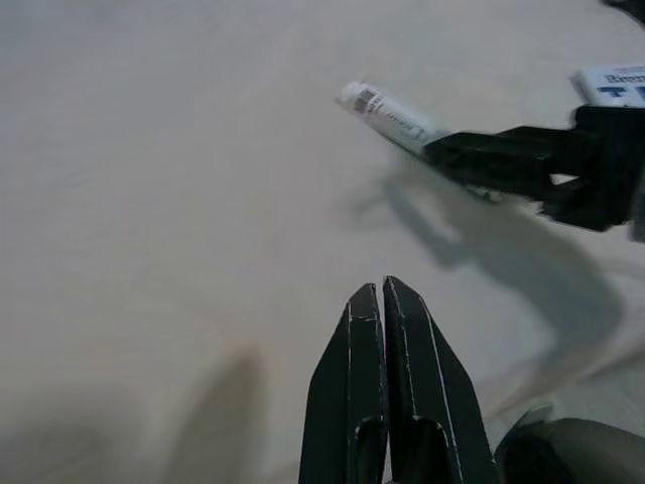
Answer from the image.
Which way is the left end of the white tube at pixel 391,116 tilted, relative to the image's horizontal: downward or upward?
up
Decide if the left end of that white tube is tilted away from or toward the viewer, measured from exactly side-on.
away
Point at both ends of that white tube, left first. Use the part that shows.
342,86 and 439,146
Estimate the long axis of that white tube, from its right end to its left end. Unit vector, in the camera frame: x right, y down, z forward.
(-0.74, -0.59, 0.33)
